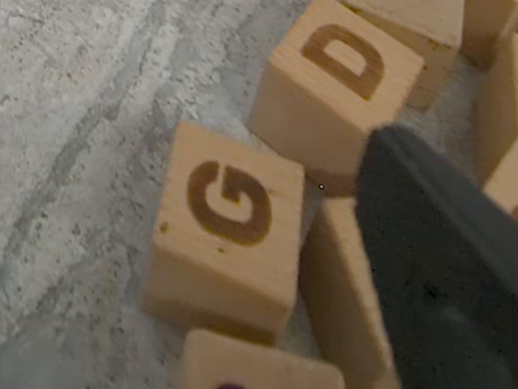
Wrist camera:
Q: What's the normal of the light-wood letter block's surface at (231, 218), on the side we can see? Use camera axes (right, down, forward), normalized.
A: x=0.21, y=-0.46, z=-0.86
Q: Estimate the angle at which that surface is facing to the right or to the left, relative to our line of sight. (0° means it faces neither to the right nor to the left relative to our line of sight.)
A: 12 degrees to the right
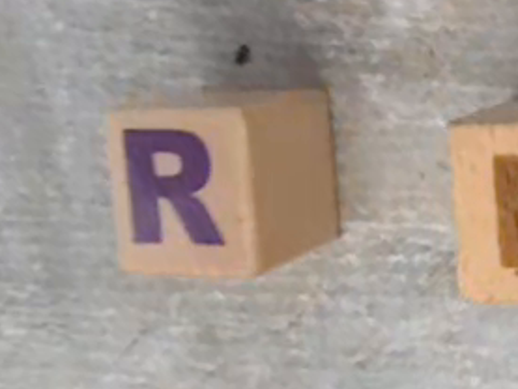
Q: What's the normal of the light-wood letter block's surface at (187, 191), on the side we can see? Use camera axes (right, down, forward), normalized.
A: x=-0.54, y=0.18, z=-0.82
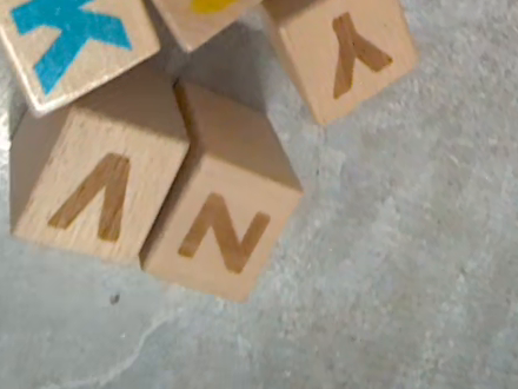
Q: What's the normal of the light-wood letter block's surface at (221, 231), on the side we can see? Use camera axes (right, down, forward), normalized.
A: x=0.31, y=0.62, z=-0.72
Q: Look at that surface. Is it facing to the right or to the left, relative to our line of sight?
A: to the right
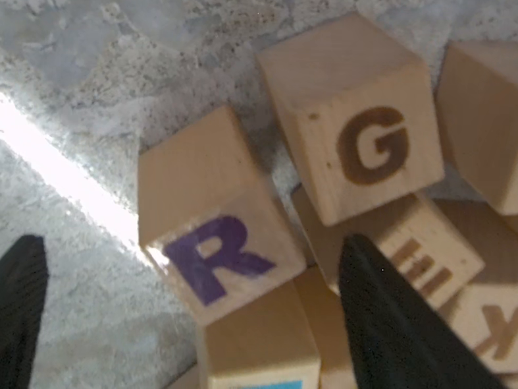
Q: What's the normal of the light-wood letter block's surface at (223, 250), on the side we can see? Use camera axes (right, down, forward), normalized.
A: x=0.23, y=0.63, z=-0.74
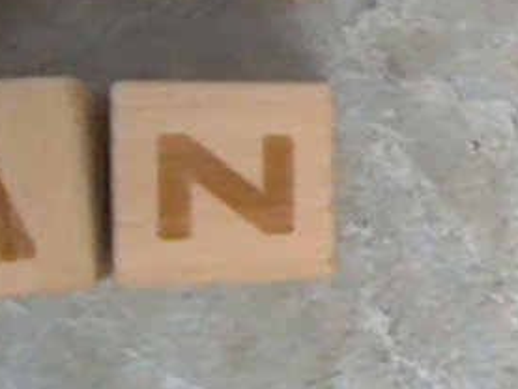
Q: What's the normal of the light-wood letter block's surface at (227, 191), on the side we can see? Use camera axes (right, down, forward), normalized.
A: x=-0.03, y=0.05, z=-1.00
